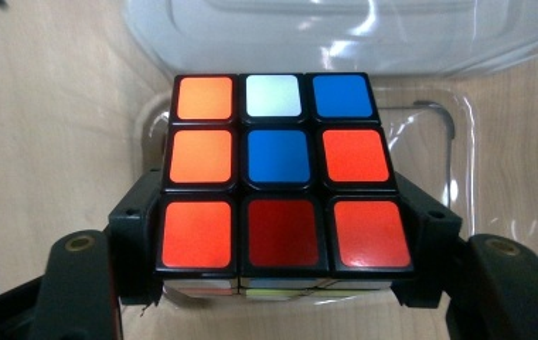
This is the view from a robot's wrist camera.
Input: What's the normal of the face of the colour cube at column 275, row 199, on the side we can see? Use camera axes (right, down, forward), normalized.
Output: (0.08, -0.44, -0.89)
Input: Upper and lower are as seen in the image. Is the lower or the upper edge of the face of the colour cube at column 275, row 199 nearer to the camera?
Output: Lower
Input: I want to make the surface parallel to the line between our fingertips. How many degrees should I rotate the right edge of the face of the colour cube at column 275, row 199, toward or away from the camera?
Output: Turn it 1° away from the camera
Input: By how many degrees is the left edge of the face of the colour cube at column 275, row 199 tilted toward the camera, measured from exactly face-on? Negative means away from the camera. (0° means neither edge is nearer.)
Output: 6
